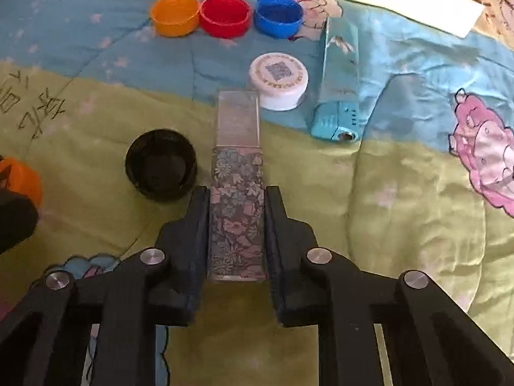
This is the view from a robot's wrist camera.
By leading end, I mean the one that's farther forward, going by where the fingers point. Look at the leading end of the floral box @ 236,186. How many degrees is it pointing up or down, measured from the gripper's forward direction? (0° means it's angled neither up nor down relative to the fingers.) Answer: Up by 41 deg
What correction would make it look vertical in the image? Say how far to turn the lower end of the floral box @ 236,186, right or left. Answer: Turn it right by 2 deg
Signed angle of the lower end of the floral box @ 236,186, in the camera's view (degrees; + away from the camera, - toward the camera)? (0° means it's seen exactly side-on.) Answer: -24
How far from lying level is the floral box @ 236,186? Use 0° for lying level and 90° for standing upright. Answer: 1 deg
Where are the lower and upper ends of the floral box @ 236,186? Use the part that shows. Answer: 233,282 and 240,90
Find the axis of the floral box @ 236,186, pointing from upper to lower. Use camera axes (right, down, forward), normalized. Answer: [-0.01, 0.94, -0.35]
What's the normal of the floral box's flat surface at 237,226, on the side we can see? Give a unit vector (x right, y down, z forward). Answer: [0.00, -0.31, -0.95]
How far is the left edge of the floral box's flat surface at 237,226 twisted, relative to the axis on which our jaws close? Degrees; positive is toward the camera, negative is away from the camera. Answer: -3
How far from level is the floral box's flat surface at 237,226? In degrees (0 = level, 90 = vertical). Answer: 5 deg
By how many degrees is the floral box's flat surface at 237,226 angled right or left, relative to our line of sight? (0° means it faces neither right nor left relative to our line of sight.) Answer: Left by 4 deg
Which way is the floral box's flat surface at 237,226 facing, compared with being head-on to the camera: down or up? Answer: Up
